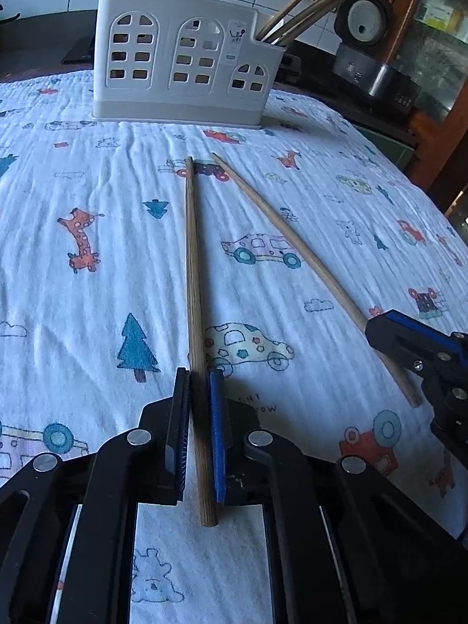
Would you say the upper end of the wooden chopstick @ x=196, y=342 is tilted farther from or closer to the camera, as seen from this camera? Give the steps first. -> Ends: upper x=188, y=156; lower x=206, y=526
Axis, lower to upper (right, down, forward): x=-0.11, y=-0.85, z=0.51
Result: Farther.
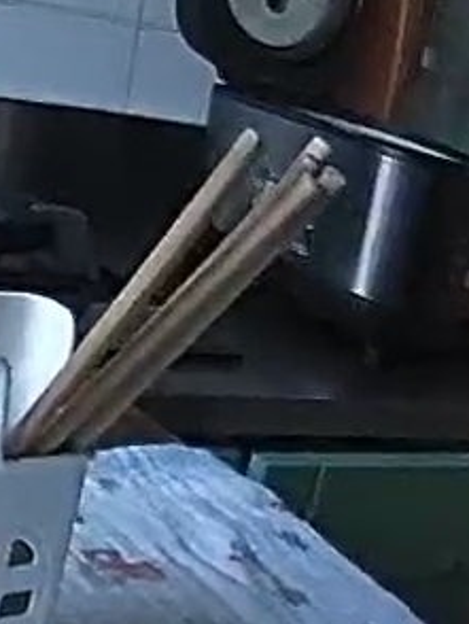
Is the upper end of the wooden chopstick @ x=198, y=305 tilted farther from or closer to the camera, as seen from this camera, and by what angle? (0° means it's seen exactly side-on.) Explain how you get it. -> Ends: upper x=328, y=162; lower x=65, y=447
Axis, lower to upper (right, down, forward): x=0.65, y=-0.66, z=-0.37
Result: Closer by 23 degrees.
